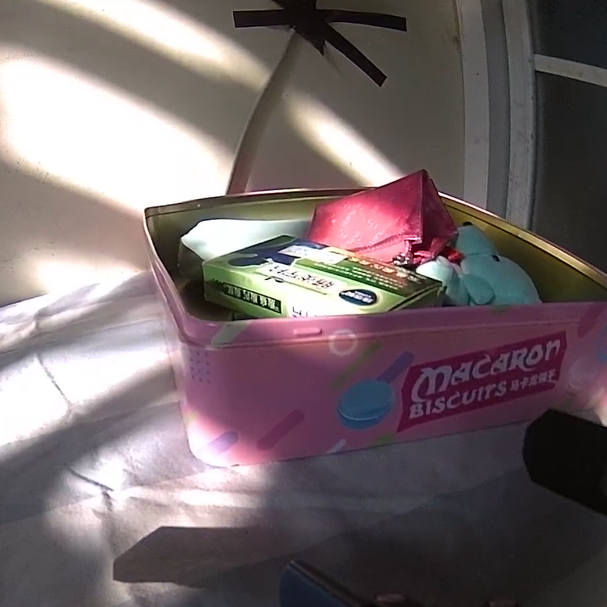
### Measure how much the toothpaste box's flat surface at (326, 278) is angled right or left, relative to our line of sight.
2 degrees right

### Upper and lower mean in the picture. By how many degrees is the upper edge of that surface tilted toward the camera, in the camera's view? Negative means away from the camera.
-68

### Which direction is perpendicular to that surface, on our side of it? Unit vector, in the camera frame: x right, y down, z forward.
x=0.00, y=-0.91, z=-0.42

